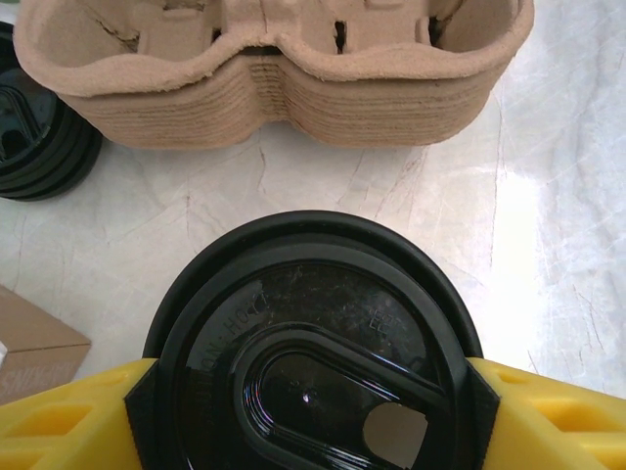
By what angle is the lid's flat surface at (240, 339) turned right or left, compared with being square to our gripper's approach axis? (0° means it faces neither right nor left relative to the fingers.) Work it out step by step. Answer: Normal (right, down, forward): [-0.01, -0.15, -0.99]
Fingers: [-0.02, -0.44, 0.90]
Result: left by 1 degree
